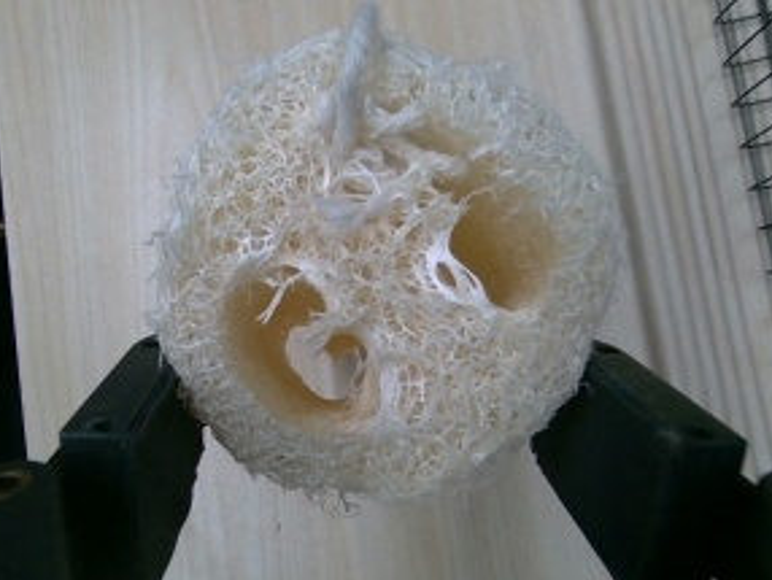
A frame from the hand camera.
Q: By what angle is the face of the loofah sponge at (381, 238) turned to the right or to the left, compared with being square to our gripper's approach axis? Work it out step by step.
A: Normal (right, down, forward): x=0.08, y=-0.01, z=-1.00
Fingers: x=-0.12, y=-0.25, z=0.96
Result: 3 degrees left
